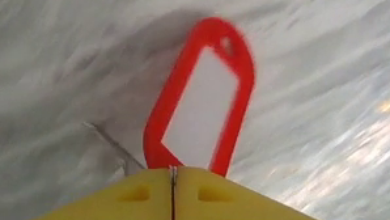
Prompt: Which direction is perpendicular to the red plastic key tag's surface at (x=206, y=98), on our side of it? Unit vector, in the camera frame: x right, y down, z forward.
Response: [0.52, -0.02, -0.86]

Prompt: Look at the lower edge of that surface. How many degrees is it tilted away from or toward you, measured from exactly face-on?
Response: Toward by 3°.

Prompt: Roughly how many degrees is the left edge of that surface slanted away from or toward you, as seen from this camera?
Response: Toward by 32°.

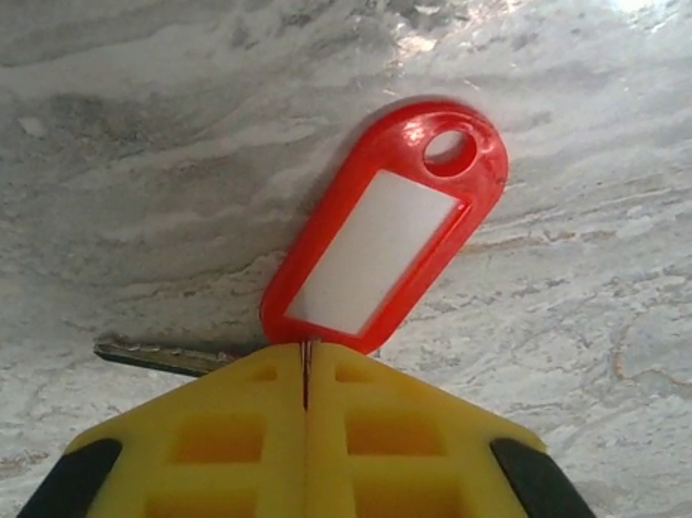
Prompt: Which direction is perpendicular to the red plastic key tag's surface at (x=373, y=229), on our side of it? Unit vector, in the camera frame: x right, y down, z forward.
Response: [0.18, 0.70, -0.69]

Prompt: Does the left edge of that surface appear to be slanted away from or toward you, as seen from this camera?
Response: Toward.

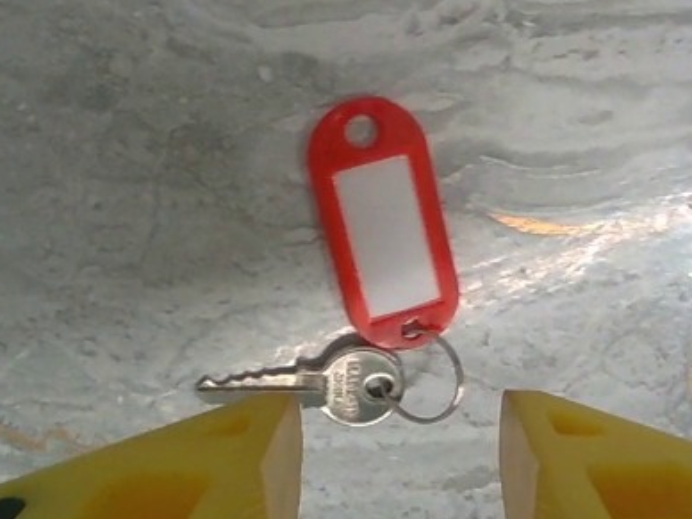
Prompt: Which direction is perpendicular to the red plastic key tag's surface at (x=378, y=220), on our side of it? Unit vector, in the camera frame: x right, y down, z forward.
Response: [0.11, 0.32, -0.94]

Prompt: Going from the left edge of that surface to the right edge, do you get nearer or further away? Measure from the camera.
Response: Further away.

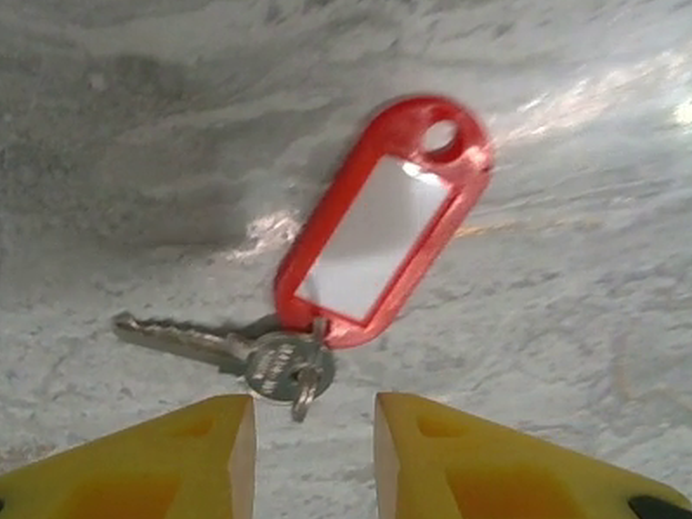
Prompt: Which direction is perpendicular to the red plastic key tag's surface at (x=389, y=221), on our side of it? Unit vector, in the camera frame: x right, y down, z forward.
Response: [0.18, 0.53, -0.83]

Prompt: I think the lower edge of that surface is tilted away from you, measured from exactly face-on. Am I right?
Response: Yes.

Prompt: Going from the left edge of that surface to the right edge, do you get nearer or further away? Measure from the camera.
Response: Further away.

